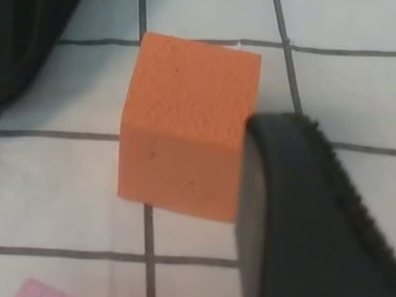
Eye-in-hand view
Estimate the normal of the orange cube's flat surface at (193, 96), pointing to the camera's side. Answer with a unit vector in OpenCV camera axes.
(0.07, -0.61, -0.79)
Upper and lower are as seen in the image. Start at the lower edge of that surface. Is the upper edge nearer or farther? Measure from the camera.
Farther
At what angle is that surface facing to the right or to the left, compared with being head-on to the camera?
5 degrees right
